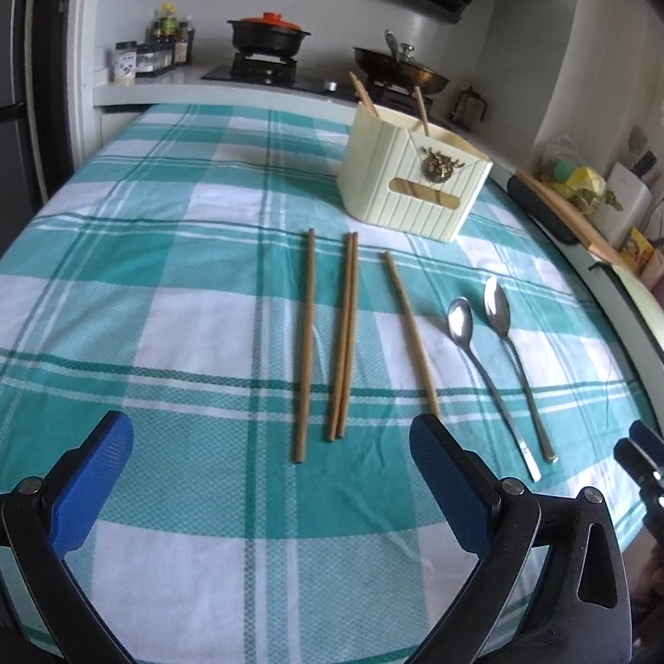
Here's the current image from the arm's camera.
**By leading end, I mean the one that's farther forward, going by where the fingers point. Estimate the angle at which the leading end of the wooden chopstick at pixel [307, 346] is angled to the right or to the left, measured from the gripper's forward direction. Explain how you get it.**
Ends: upper [311, 229]; lower [299, 463]
Axis, lower to upper (right, down, forward): [-0.02, -0.75, 0.66]
Fingers: [-0.19, -0.30, 0.93]
Result: Right by 8 deg.

